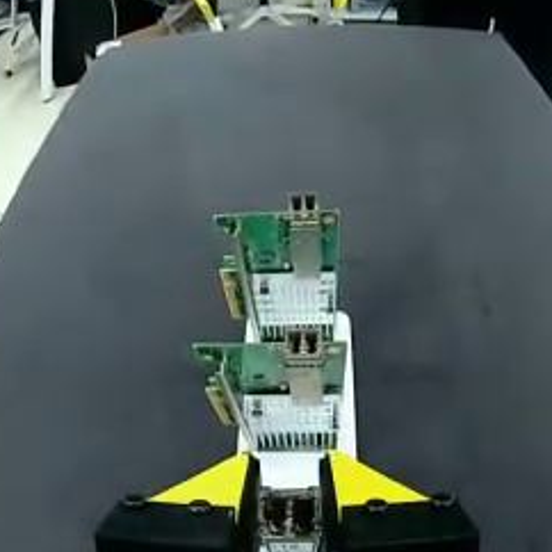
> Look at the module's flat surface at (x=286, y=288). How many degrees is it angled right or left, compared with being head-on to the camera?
left by 7 degrees
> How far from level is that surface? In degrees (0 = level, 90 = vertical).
86 degrees
